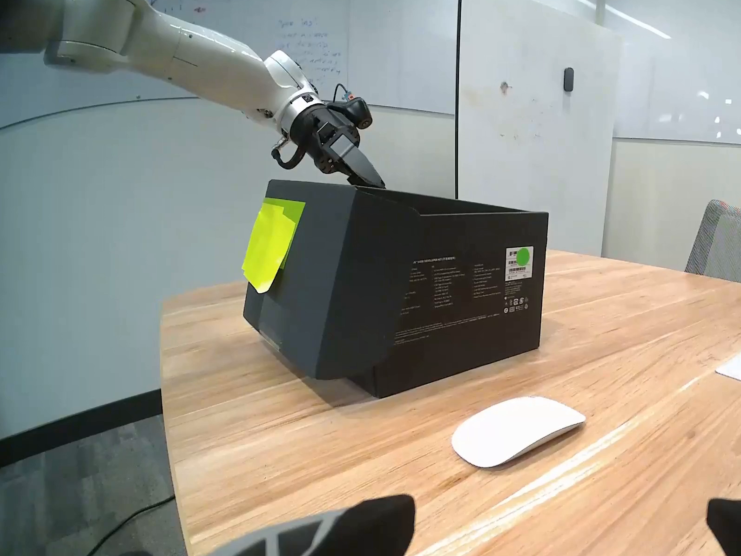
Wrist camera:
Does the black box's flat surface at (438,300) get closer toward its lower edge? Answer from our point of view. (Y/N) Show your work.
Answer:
Normal (right, down, forward): [0.44, 0.15, -0.89]
Result: N
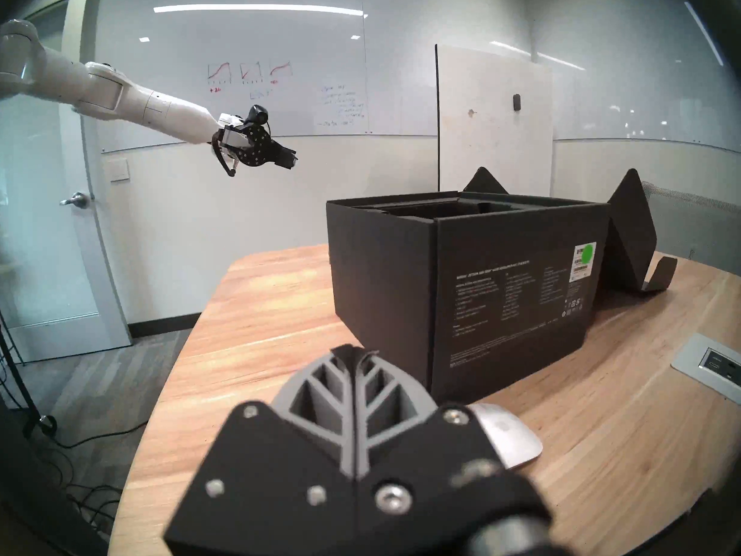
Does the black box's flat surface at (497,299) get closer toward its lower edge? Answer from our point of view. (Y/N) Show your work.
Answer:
Normal (right, down, forward): [0.43, 0.29, -0.86]
Result: N
